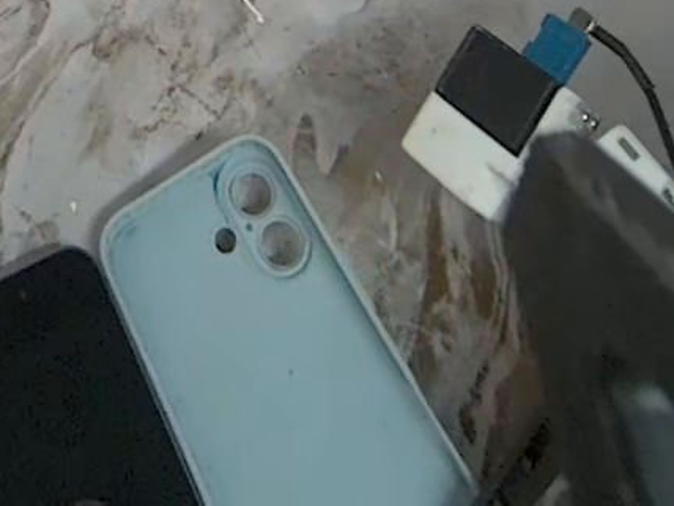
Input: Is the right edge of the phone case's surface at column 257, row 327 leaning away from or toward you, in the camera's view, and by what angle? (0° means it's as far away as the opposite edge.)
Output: Away from me by 9 degrees
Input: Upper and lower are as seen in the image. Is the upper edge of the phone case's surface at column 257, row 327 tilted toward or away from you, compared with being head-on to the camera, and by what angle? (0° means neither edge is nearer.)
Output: Away from me by 19 degrees
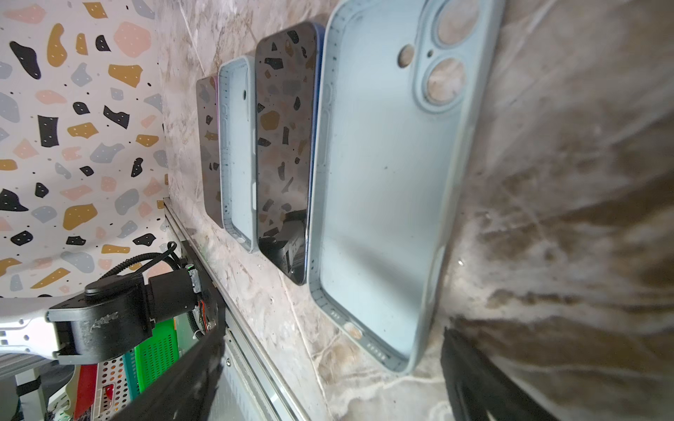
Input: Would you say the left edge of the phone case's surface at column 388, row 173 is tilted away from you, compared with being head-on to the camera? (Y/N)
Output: Y
